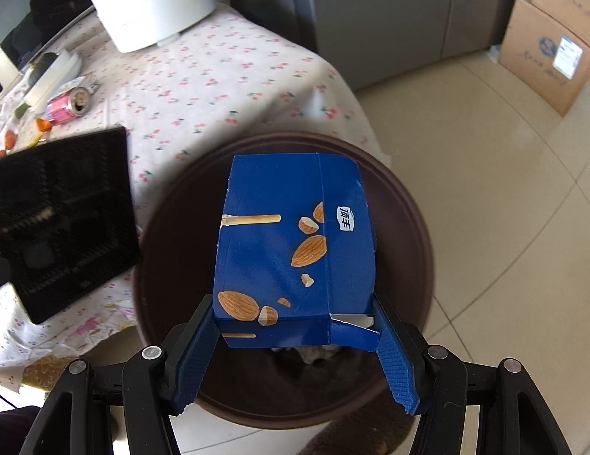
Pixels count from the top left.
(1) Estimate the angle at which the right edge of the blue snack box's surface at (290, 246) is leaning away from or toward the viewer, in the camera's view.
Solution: Toward by 1 deg
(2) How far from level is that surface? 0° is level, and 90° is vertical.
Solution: 6 deg
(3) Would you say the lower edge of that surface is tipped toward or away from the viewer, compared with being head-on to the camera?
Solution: Toward
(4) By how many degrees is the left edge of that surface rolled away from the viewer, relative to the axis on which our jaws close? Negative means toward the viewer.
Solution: 1
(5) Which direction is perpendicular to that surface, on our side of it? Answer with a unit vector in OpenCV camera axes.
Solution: [0.00, -0.43, -0.90]
